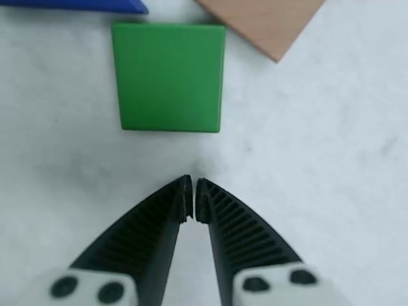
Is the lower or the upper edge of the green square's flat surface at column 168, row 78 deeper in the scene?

Lower.

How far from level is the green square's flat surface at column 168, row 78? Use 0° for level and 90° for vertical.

1 deg.

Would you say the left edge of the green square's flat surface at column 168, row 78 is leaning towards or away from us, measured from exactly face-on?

Away.

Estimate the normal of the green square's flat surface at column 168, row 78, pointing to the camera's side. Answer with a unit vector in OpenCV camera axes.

(-0.08, 0.39, -0.92)

